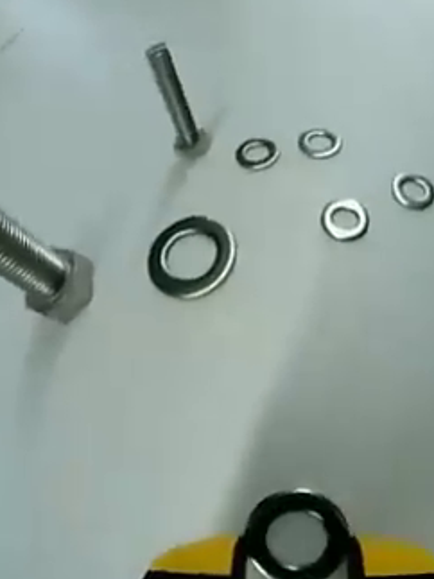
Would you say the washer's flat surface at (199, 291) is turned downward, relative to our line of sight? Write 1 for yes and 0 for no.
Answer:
0
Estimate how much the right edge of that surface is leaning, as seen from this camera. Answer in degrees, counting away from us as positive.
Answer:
-16
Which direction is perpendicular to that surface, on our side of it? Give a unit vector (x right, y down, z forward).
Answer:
(-0.21, -0.38, -0.90)
